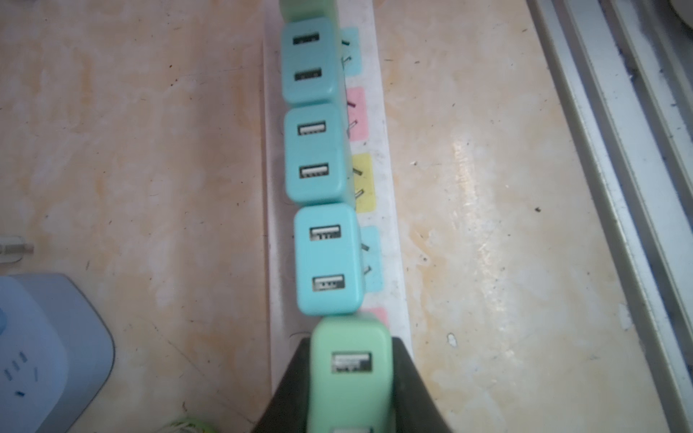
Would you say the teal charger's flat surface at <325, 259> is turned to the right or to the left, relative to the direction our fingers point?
Left

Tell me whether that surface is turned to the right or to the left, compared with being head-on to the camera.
Left

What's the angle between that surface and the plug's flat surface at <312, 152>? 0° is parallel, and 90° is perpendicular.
4 deg

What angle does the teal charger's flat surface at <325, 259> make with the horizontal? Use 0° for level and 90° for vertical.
6 deg

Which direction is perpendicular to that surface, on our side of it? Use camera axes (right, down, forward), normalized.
[-0.17, -0.25, -0.95]

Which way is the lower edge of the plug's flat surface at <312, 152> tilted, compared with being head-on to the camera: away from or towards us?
Towards

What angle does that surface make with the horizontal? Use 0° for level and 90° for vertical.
2 deg

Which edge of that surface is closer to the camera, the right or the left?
Right

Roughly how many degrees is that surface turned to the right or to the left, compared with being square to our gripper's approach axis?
Left by 10 deg

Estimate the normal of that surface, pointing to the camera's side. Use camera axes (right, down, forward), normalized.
[-0.14, -0.19, -0.97]

